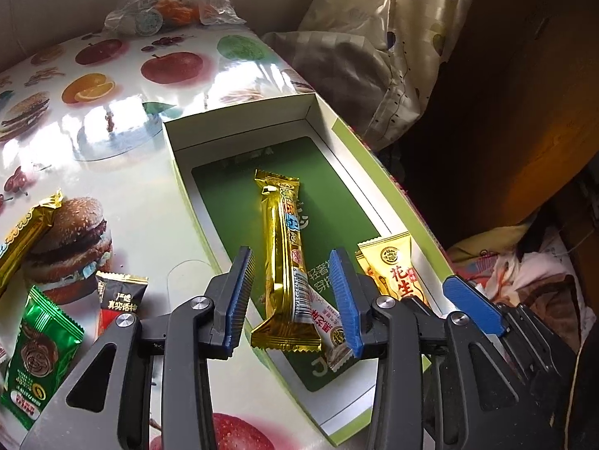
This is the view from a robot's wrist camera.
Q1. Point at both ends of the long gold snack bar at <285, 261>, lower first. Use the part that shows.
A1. <291, 353> and <279, 168>

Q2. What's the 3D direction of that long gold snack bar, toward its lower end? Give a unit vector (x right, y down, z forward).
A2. x=0.09, y=0.79, z=-0.61

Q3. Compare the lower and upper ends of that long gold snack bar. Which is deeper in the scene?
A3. upper

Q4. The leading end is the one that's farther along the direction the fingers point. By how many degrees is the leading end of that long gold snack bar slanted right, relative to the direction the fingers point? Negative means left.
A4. -4

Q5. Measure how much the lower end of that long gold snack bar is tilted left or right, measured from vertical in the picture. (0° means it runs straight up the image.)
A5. right by 4 degrees

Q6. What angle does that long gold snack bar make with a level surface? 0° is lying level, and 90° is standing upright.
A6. 12 degrees

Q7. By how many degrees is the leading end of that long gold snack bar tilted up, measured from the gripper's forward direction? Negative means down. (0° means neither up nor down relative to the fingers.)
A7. 29

